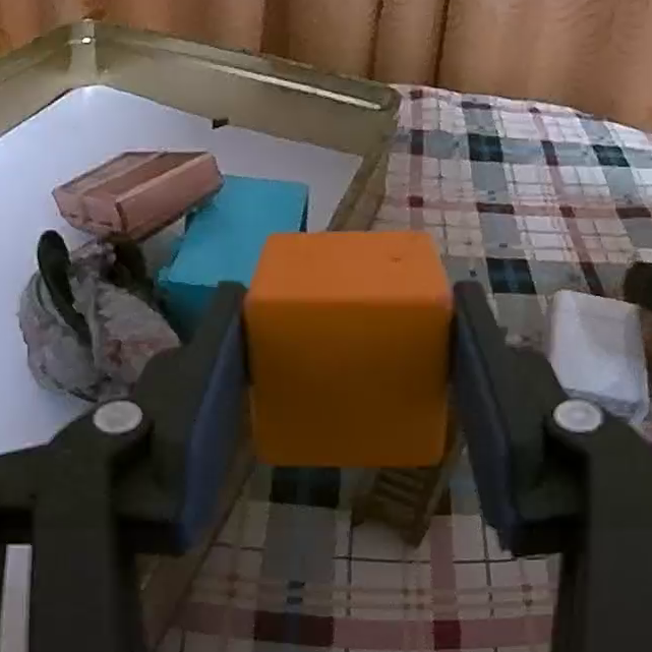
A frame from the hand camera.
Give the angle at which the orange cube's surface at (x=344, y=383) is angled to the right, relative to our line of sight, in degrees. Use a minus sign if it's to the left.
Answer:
-1
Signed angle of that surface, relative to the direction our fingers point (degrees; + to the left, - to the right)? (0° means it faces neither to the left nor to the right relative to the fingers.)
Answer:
1
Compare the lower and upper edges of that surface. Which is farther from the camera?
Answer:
lower
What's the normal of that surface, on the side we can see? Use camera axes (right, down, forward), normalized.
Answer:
(-0.04, 0.50, -0.87)
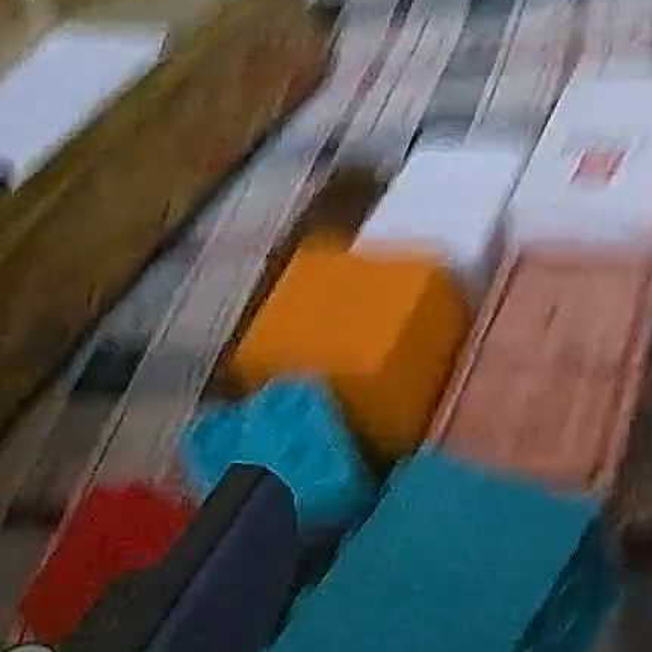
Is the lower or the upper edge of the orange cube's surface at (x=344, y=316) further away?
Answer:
upper
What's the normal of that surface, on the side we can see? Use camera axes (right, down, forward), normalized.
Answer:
(-0.32, -0.69, -0.64)
